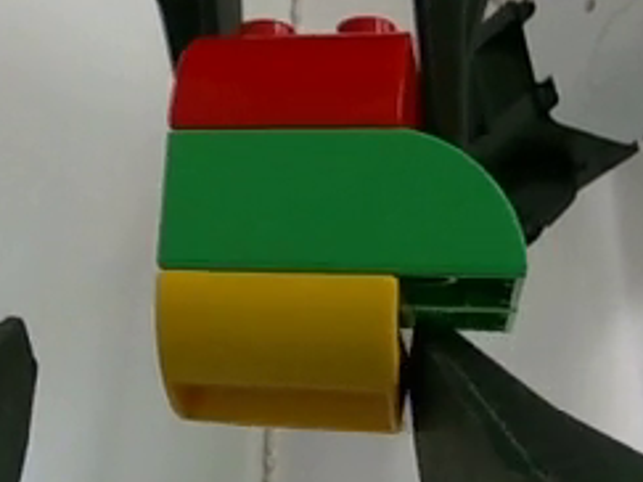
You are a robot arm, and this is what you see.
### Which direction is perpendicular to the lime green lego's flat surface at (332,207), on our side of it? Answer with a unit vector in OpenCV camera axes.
(-0.13, -0.26, -0.96)

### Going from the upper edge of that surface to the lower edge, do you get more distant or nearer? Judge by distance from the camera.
nearer

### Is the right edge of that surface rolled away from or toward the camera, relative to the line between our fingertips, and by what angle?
toward by 11 degrees

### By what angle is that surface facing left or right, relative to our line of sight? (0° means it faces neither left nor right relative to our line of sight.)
left by 7 degrees

